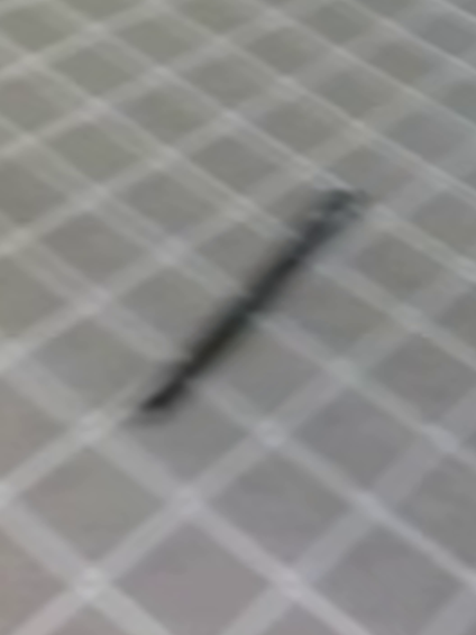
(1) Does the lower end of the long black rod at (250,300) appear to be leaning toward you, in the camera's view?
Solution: Yes
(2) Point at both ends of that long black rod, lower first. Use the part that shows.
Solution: (145,415) and (353,188)
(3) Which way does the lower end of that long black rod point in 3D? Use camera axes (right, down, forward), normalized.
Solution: [-0.55, 0.61, -0.57]
